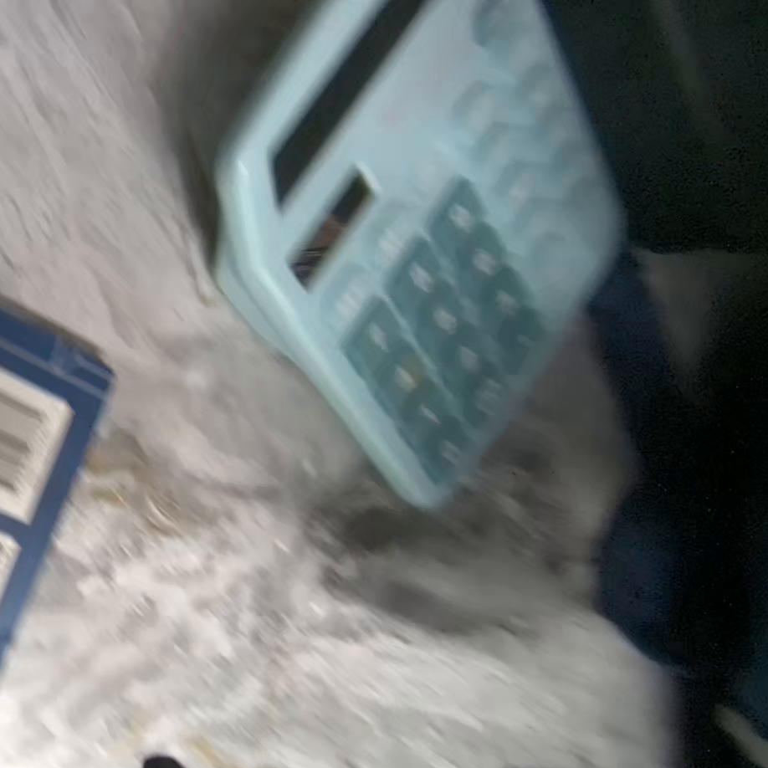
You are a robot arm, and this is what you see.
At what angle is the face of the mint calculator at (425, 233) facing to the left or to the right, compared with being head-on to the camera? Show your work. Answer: Normal (right, down, forward): [0.78, 0.11, -0.61]
Result: 54 degrees right
